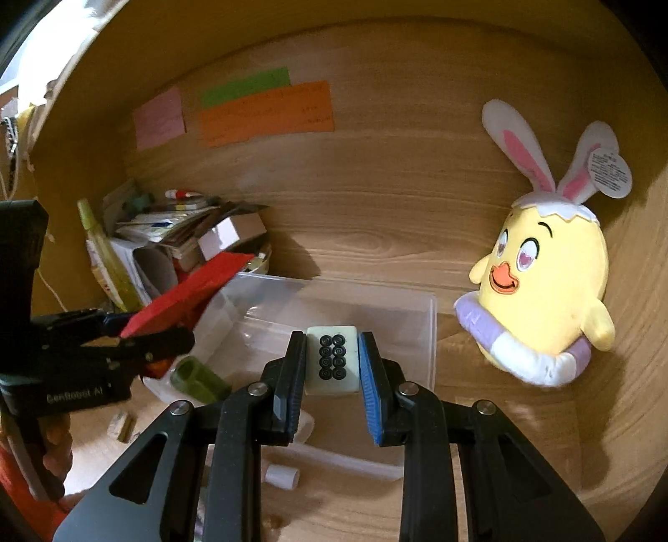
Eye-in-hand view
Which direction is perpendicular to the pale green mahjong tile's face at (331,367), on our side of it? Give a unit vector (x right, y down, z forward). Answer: (0.01, -0.60, -0.80)
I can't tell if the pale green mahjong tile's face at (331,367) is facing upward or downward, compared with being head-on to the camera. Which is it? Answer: Upward.
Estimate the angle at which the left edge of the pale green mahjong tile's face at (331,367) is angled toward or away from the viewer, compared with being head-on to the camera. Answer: 0°.
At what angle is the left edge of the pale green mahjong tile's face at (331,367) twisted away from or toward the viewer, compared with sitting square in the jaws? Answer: 0°.
